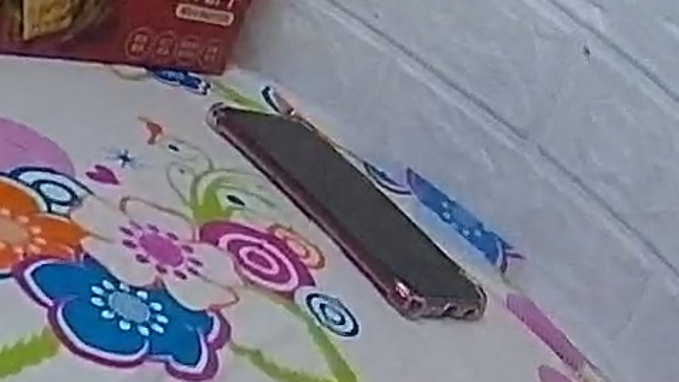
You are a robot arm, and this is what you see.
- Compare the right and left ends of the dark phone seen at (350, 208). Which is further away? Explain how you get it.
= Ends: left (220, 98); right (472, 326)
Axis, right to left (right, down, forward): (-0.69, -0.56, 0.46)
Result: The left end.
